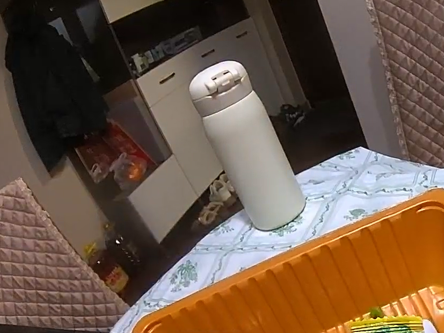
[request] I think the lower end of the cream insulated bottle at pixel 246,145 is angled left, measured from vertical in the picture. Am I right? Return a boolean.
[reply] False
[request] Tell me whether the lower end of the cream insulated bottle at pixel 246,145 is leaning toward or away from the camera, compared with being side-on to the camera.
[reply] Away
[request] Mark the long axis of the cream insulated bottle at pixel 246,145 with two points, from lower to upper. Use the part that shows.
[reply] 285,225 and 211,65
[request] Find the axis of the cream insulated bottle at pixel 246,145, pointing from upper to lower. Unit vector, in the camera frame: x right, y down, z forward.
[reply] x=0.45, y=0.83, z=0.33
